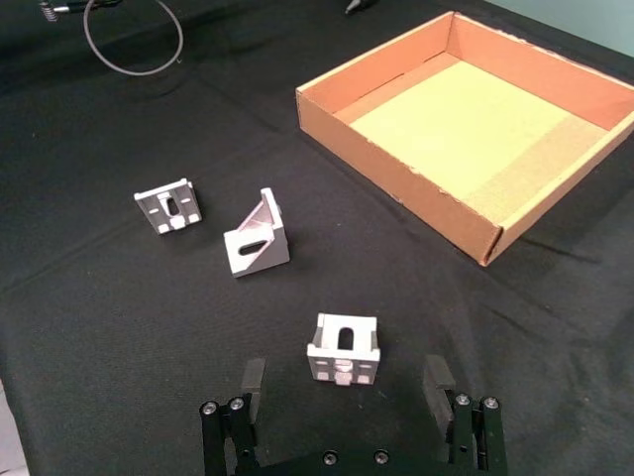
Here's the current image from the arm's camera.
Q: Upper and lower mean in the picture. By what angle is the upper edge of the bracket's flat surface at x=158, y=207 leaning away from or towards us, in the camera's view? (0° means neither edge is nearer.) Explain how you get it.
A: Normal (right, down, forward): [0.42, 0.72, -0.55]
Result: 43° towards
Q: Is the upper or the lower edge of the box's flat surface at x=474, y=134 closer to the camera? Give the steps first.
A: Normal (right, down, forward): [-0.03, -0.59, -0.81]
Result: Lower
